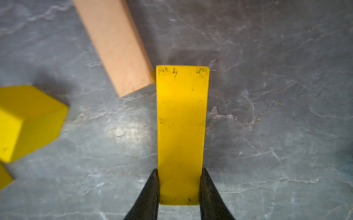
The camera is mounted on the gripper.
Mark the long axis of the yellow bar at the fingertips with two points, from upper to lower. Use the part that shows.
(184, 65) and (179, 205)
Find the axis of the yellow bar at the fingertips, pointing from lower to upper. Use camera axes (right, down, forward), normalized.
[0.03, -0.97, -0.24]
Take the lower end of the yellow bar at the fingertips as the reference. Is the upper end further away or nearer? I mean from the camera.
nearer
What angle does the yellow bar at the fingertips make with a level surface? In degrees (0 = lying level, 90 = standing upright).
0 degrees
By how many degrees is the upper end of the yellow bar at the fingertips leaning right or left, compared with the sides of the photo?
2 degrees right
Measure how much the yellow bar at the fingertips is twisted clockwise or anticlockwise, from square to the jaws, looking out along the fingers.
1 degree clockwise
